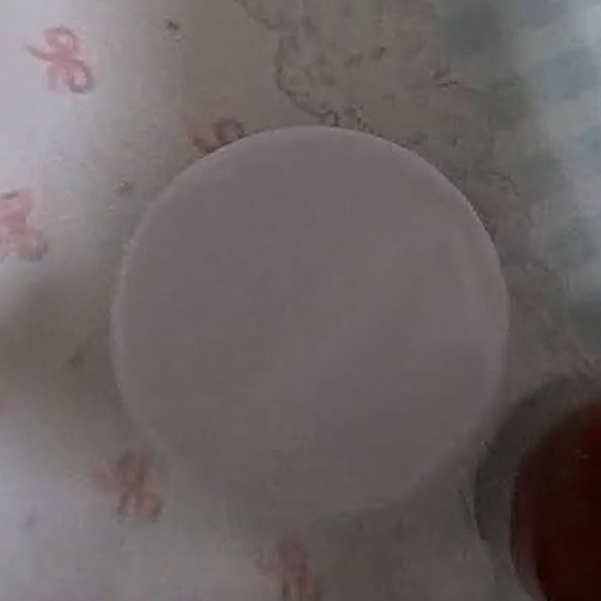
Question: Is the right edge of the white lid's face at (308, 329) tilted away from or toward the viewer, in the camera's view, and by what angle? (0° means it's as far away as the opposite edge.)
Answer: away from the viewer by 6°

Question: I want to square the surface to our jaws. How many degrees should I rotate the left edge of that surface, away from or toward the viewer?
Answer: turn it away from the viewer by 3°

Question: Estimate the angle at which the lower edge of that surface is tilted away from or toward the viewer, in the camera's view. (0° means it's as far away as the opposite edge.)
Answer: away from the viewer by 5°

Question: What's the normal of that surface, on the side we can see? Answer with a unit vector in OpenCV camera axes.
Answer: (0.10, 0.05, -0.99)

